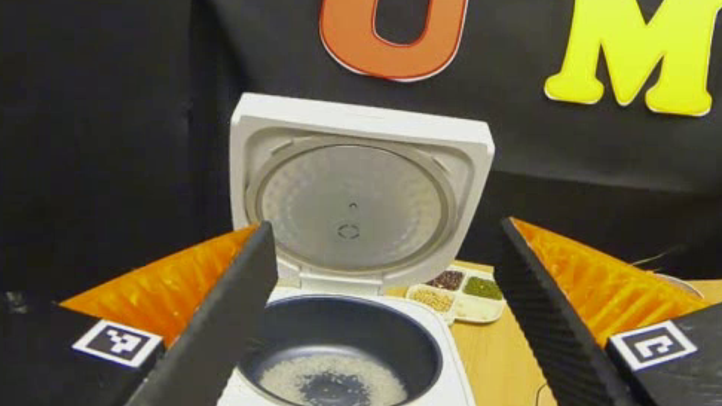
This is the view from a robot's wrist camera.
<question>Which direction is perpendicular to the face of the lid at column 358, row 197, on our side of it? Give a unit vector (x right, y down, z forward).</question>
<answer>x=-0.08, y=0.65, z=-0.76</answer>
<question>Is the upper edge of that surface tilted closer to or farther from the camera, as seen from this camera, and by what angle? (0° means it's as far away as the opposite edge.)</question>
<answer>40° closer to the camera.</answer>
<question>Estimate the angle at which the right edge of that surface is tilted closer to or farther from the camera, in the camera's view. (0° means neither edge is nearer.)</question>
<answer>6° closer to the camera.</answer>
